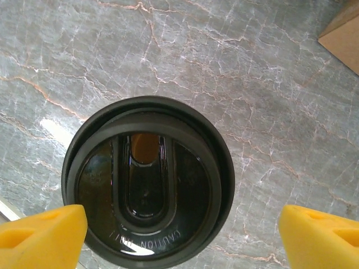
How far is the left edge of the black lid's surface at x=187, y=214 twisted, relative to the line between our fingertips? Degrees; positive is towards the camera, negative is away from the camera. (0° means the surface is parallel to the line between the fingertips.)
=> -1
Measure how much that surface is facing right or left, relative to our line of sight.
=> 0°
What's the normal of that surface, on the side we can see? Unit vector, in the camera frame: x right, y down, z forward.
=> [-0.03, 0.05, -1.00]
